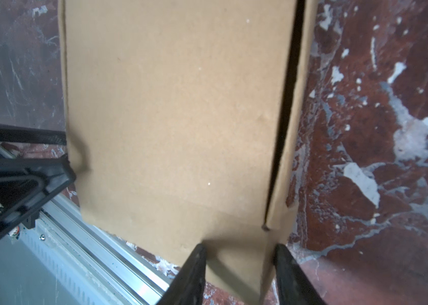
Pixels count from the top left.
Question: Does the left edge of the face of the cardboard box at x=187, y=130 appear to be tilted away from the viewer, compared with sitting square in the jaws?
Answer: yep

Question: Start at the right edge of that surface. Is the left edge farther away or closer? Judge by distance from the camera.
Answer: farther away

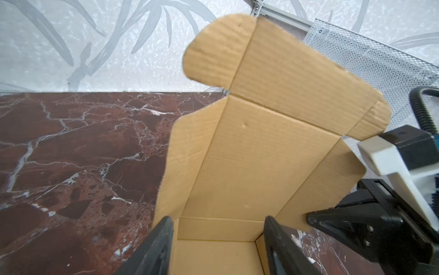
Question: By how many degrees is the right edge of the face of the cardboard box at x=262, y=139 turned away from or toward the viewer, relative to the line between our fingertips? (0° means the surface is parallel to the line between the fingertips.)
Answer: 9 degrees away

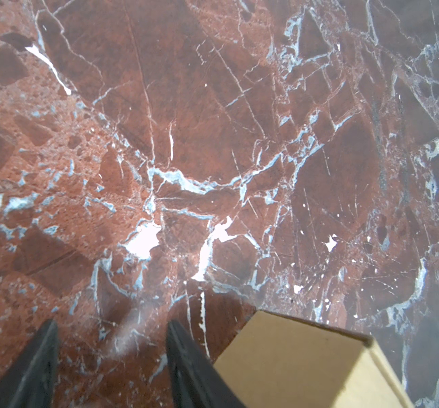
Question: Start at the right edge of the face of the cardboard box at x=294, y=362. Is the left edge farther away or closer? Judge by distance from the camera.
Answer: farther away

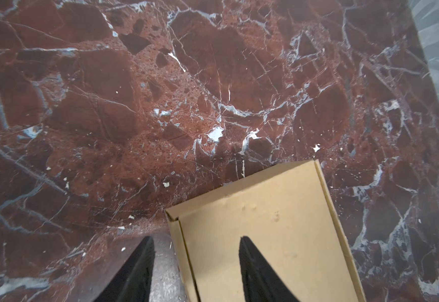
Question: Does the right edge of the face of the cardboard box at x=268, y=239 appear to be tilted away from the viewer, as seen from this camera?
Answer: yep

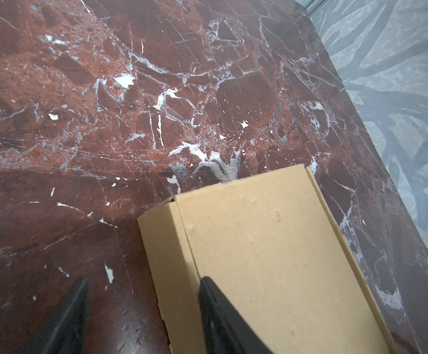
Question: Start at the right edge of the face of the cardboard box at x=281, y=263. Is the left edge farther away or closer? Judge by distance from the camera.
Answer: closer

